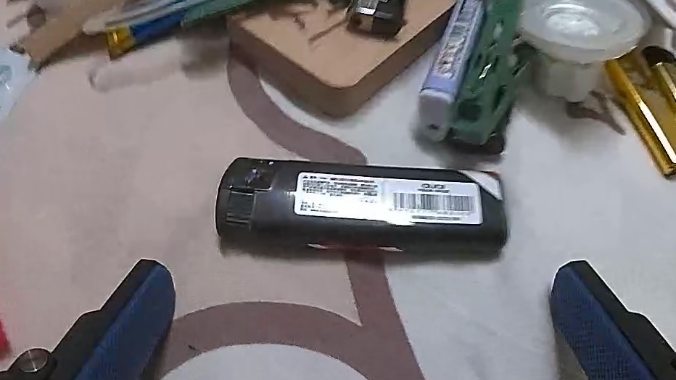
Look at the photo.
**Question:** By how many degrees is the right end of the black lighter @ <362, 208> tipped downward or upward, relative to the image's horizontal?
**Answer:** 4 degrees downward

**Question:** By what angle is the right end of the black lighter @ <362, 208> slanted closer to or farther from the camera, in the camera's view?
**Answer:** 4 degrees farther from the camera

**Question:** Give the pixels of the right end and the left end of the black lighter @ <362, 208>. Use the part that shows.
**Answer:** <508, 215> and <216, 197>

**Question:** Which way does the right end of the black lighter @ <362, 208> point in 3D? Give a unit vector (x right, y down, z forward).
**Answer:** [1.00, 0.07, 0.00]

